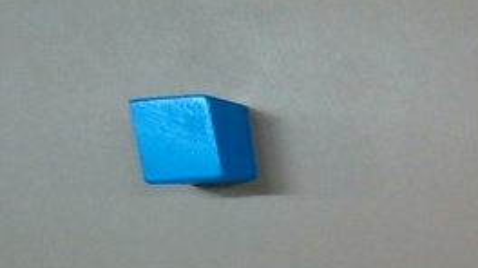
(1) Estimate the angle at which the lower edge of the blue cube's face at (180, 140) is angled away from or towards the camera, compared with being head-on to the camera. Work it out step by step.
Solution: Normal (right, down, forward): (-0.38, -0.06, -0.92)
Result: towards the camera by 3 degrees
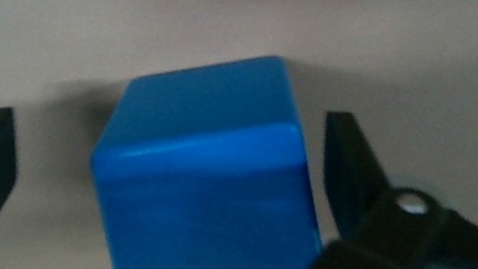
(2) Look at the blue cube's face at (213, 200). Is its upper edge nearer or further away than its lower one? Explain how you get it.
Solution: Normal (right, down, forward): (0.02, 0.45, -0.89)
Result: nearer
